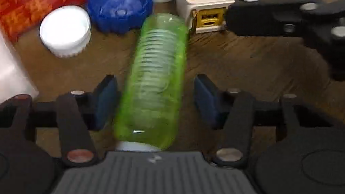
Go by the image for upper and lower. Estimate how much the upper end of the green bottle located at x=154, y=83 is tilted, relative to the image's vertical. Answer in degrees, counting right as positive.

11

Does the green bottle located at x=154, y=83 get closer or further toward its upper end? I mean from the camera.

further

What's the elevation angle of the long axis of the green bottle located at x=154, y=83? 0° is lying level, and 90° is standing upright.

3°

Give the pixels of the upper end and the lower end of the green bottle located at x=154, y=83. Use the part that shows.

x=167, y=13 and x=141, y=153

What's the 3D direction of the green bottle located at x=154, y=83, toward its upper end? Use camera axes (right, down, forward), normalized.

[0.13, -0.91, 0.39]

